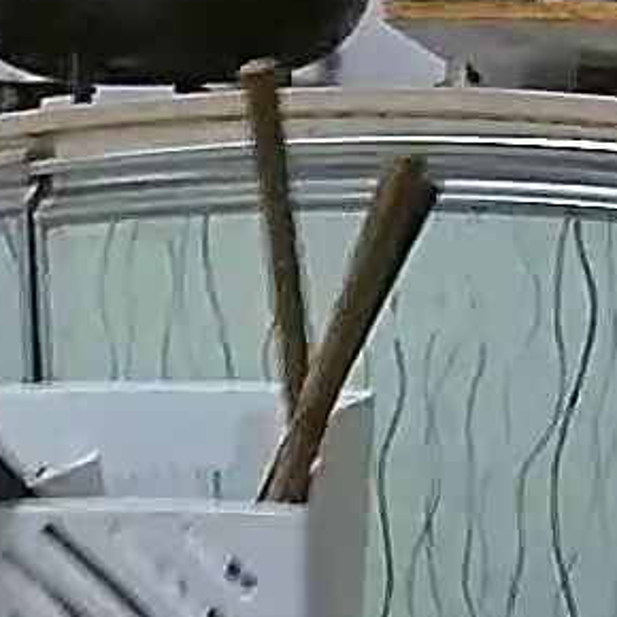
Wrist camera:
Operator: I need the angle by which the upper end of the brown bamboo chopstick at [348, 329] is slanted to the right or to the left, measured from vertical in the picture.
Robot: 23° right.
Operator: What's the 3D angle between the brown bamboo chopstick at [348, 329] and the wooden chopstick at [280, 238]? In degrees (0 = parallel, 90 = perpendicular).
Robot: 23°.
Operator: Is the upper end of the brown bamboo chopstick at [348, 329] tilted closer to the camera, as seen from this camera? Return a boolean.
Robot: True
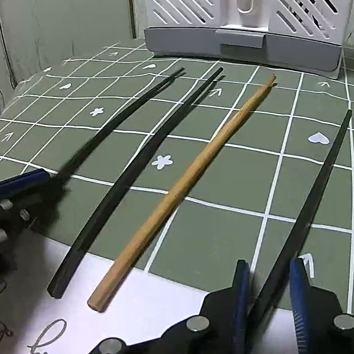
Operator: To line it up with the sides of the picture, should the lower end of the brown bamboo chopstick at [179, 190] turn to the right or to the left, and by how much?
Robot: Turn it 38° right.
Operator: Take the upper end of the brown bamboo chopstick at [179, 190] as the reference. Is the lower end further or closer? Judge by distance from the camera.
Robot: Closer.
